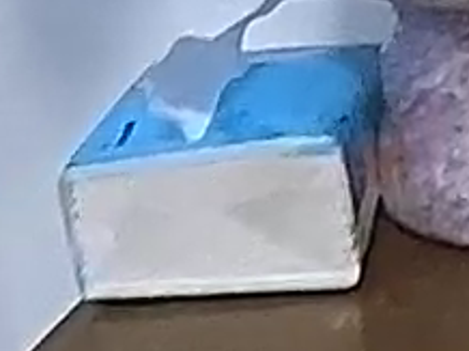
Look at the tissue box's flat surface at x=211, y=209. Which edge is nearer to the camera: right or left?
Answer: Right.
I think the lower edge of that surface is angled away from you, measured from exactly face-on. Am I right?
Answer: Yes.
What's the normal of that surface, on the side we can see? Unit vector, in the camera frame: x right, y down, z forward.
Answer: x=-0.18, y=0.32, z=-0.93
